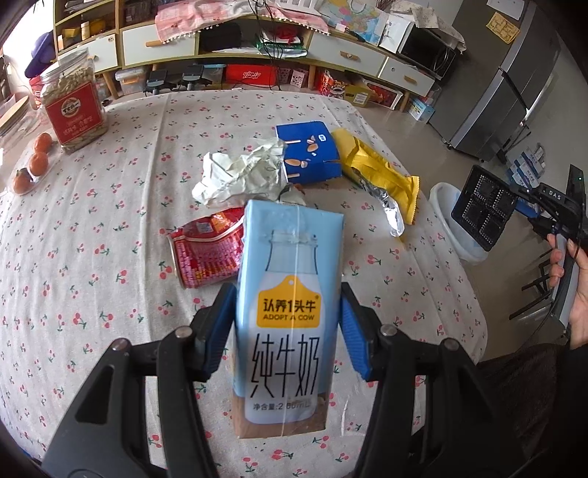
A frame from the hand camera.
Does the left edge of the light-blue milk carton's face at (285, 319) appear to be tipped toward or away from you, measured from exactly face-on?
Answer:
toward
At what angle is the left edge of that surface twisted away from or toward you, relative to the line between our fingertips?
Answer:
toward by 11°
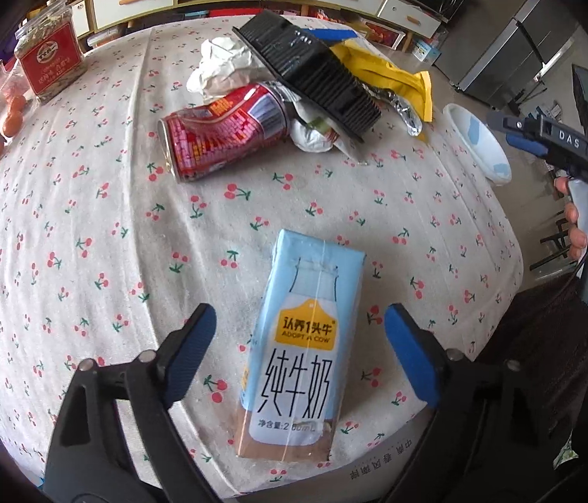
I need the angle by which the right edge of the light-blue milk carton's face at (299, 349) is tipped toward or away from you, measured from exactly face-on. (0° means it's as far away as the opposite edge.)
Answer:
away by 13°
